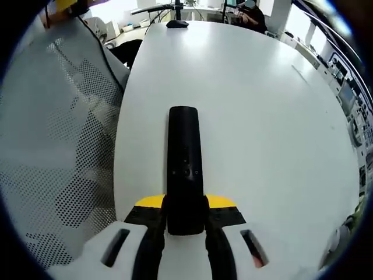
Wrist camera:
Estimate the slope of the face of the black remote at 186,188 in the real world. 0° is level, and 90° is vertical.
1°

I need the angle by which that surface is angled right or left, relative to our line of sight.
Right by 1°

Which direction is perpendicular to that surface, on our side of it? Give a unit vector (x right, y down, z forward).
[0.01, -0.43, -0.90]

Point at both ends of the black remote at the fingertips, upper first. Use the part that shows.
184,106 and 186,234

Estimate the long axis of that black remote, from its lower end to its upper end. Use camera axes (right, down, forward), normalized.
[-0.02, -0.91, 0.42]

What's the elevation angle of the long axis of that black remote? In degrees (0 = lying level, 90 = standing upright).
1°

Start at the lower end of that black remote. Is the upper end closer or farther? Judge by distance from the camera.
Farther

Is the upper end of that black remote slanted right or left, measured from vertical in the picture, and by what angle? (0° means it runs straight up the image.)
Left by 1°

